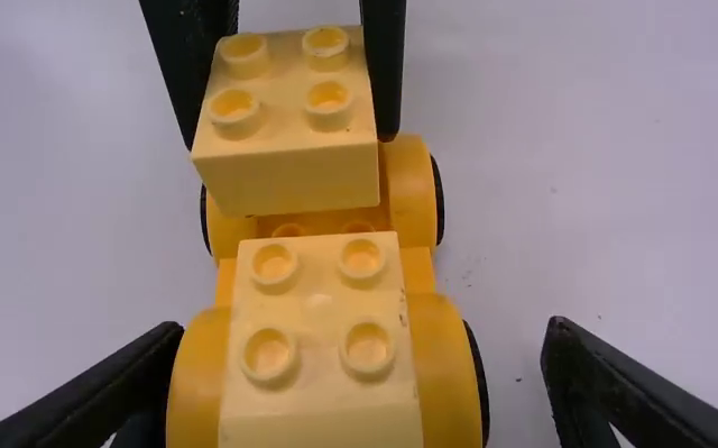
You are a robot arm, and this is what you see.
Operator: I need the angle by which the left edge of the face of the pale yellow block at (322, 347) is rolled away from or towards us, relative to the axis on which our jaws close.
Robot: towards by 3 degrees
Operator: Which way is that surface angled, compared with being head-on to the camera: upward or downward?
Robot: up
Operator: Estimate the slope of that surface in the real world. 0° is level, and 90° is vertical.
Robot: 4 degrees
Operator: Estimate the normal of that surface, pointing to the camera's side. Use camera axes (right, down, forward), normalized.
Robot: x=0.04, y=-0.51, z=-0.86
